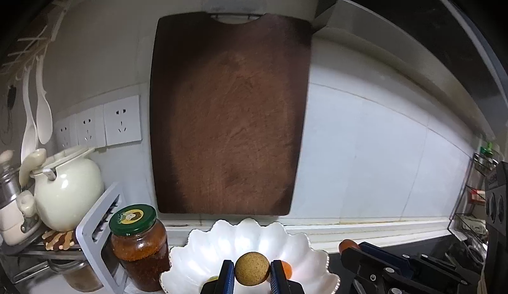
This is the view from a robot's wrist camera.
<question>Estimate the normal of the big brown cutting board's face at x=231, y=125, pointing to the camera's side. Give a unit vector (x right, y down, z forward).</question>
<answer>(0.10, 0.19, -0.98)</answer>
